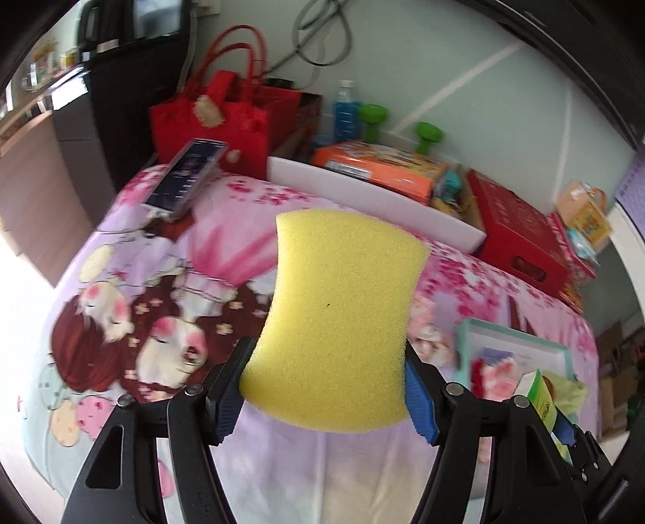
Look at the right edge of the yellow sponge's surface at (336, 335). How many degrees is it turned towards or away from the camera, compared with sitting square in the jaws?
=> away from the camera by 3 deg
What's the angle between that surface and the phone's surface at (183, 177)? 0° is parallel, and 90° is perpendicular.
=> 5 deg
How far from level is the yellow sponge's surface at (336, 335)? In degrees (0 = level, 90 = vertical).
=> 19 deg
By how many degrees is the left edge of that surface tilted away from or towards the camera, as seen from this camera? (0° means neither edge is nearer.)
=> towards the camera by 7 deg
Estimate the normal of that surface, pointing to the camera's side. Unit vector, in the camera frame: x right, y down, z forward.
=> (0.08, -0.34, -0.94)
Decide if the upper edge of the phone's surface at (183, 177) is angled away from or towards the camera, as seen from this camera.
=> away from the camera
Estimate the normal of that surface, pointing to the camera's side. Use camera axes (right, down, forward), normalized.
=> (0.13, -0.41, -0.90)
